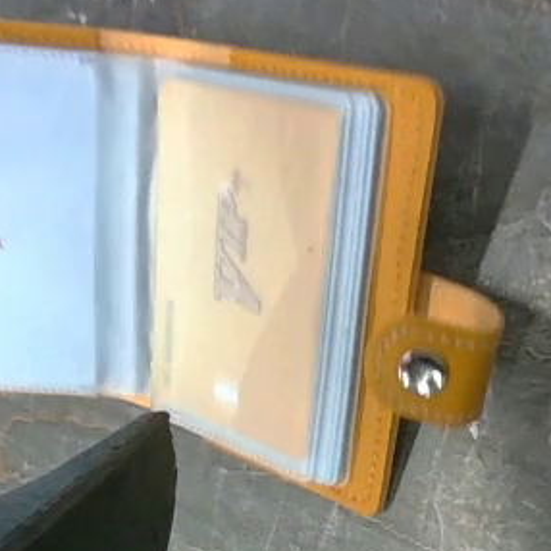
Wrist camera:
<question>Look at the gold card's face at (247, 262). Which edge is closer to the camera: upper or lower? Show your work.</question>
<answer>Normal (right, down, forward): x=-0.64, y=0.17, z=-0.75
Result: The upper edge.</answer>
